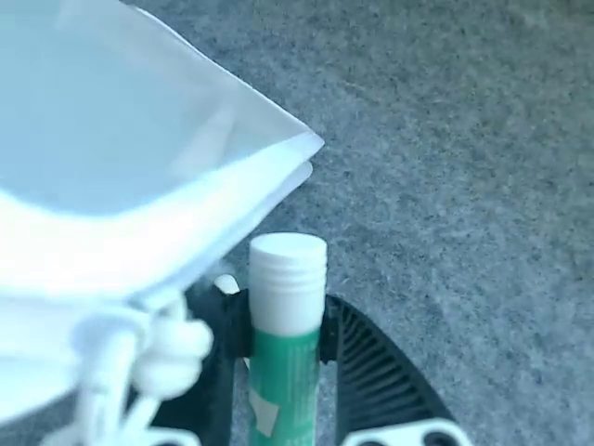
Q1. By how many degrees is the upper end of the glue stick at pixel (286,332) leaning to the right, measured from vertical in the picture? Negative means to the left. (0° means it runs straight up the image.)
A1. 1

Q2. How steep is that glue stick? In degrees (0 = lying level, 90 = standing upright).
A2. 25 degrees

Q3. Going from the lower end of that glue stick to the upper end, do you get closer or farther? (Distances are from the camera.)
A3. closer

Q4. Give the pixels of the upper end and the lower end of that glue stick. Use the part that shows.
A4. (287,233) and (284,445)

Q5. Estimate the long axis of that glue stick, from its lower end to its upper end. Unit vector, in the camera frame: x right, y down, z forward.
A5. x=0.02, y=-0.99, z=-0.10

